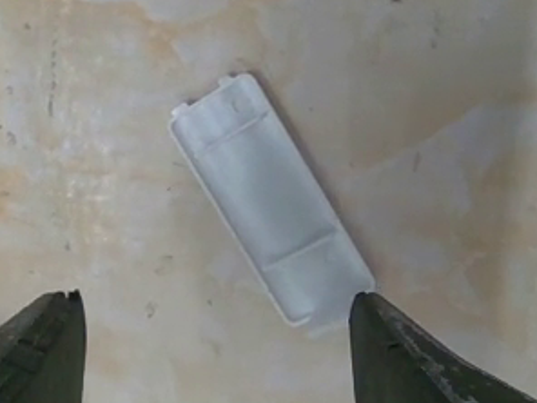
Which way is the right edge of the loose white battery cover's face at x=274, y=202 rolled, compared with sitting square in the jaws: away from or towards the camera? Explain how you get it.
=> Normal (right, down, forward): (-0.30, 0.30, -0.91)
Line between the fingertips: (1.00, 0.01, 0.06)
Result: Towards the camera.
